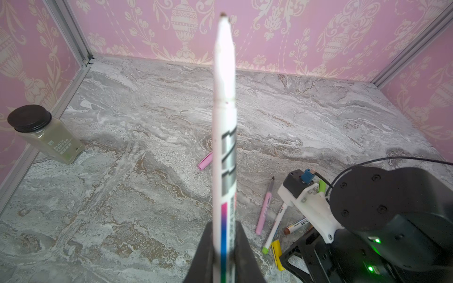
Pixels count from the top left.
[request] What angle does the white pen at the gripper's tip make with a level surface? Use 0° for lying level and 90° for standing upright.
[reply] 45 deg
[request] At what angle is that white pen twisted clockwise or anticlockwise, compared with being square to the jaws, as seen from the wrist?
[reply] 0 deg
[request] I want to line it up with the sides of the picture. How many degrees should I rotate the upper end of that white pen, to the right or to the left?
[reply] 0 deg
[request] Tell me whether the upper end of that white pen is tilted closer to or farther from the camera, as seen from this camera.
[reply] closer to the camera
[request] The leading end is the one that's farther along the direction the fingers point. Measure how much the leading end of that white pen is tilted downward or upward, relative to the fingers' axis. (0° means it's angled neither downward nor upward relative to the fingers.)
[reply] upward by 73 deg
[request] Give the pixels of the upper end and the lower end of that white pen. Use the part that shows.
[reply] (x=223, y=13) and (x=225, y=282)
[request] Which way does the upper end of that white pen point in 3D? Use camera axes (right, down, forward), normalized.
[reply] [-0.01, -0.98, -0.19]
